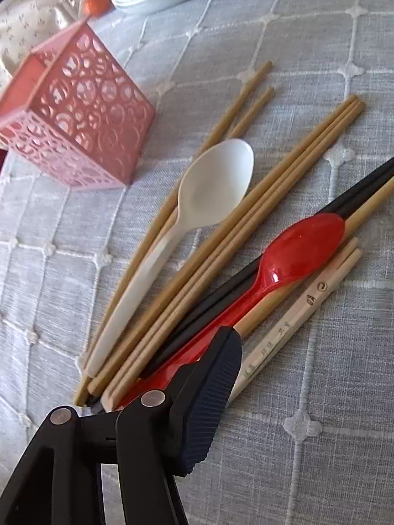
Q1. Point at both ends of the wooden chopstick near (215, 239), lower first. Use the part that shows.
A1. (92, 395) and (355, 96)

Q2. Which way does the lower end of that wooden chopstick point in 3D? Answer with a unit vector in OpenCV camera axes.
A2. x=-0.66, y=0.74, z=0.11

